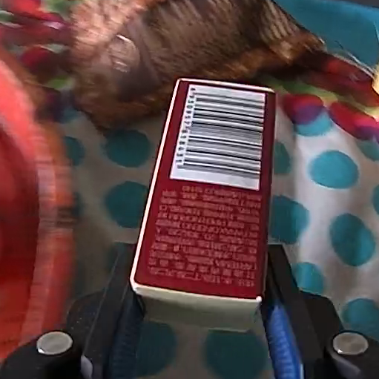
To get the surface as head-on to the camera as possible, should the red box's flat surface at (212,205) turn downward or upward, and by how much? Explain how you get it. Normal (right, down, forward): x=0.00, y=-0.44, z=-0.90
Result: Turn it down by 24 degrees.
